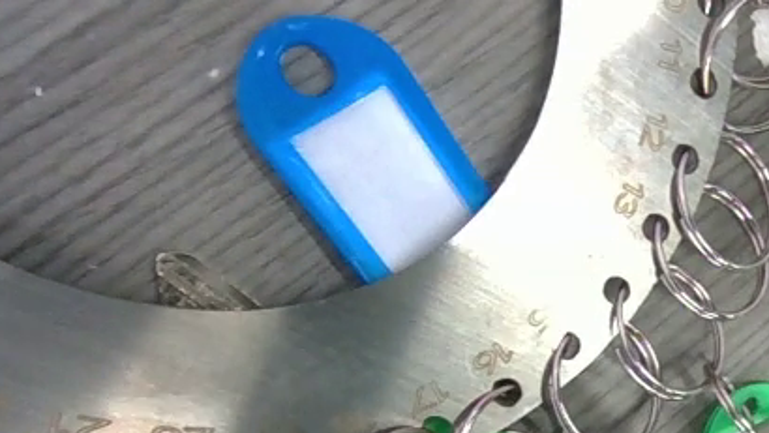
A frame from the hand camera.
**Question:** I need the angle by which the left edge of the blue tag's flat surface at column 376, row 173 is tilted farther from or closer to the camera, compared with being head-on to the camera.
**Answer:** 5 deg closer to the camera.

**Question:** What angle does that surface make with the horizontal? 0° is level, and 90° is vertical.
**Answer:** 3 deg.

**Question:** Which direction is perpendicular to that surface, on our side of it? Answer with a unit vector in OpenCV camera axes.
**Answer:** (0.09, 0.01, -1.00)

